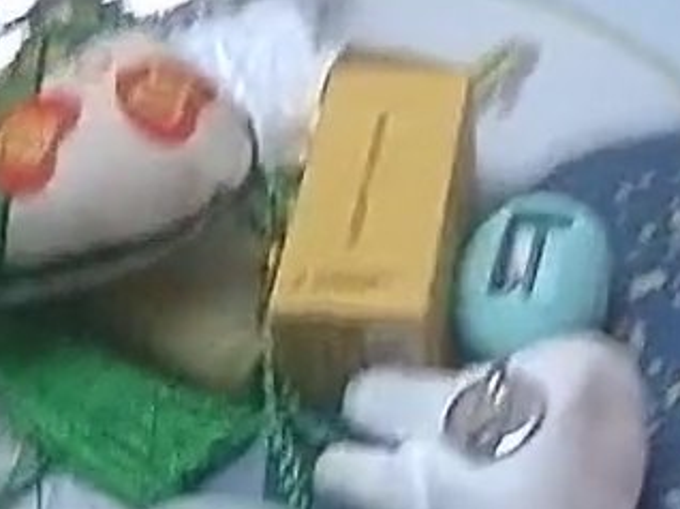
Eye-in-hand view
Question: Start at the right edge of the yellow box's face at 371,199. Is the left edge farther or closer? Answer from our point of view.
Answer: Farther

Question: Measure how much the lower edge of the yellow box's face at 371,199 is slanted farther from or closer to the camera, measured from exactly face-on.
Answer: 45° closer to the camera

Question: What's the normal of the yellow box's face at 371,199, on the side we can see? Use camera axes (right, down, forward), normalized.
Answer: (-0.13, -0.67, -0.73)

